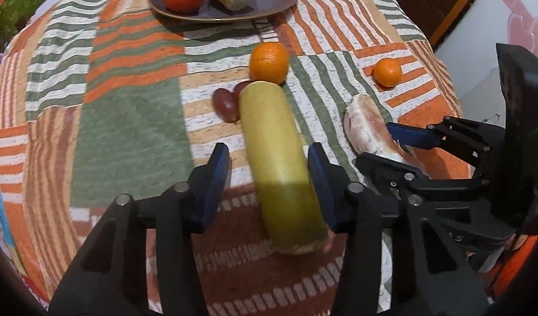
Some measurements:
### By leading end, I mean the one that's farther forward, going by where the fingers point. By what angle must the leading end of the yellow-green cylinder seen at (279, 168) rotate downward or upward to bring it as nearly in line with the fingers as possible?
Turn it 42° down.

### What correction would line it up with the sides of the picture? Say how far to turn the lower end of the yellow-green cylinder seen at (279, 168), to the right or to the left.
Turn it 16° left.

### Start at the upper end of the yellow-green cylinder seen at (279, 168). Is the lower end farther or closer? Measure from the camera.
Closer.

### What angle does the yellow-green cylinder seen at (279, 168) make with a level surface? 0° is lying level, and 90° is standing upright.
4°.

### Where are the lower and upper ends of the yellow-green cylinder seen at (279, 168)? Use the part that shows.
(304, 253) and (255, 81)

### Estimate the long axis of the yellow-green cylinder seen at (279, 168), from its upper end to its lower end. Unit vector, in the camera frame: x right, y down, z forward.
[0.24, 0.93, -0.26]

